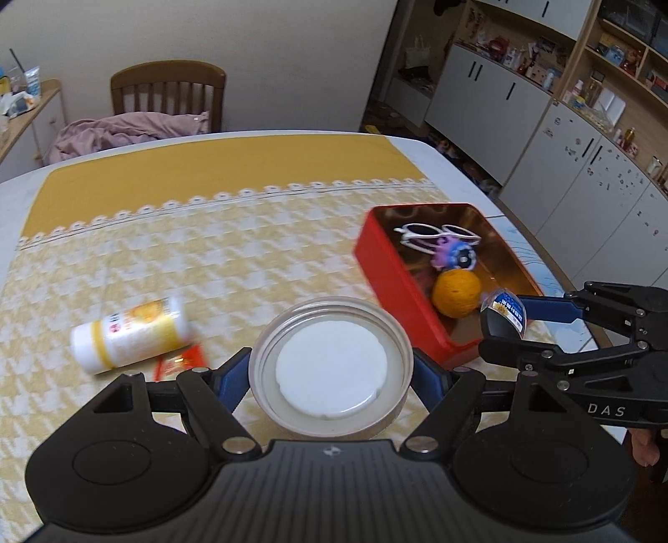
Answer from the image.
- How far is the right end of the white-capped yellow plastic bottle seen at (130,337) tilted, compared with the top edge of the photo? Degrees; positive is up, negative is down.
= 18
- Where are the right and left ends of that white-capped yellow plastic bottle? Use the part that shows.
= (188,318) and (73,356)
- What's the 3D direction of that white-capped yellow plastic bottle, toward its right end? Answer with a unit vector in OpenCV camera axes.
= (0.85, -0.27, 0.46)
